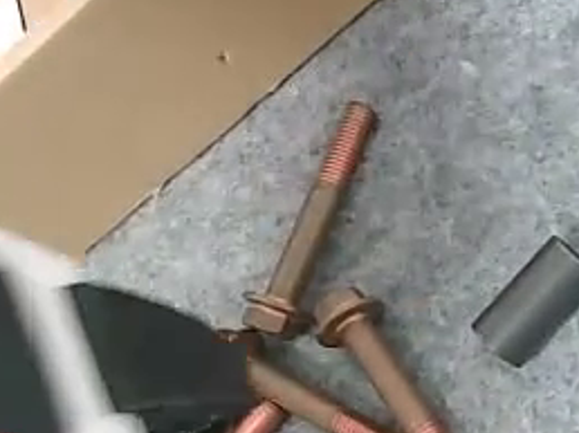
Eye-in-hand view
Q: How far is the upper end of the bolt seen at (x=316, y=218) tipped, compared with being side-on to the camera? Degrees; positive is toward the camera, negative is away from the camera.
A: -12
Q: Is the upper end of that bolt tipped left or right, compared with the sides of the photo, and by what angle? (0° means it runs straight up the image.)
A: 23° right.
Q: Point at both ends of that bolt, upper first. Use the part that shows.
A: (x=364, y=104) and (x=267, y=333)
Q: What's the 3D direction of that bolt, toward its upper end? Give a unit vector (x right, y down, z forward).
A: x=0.38, y=-0.90, z=0.20
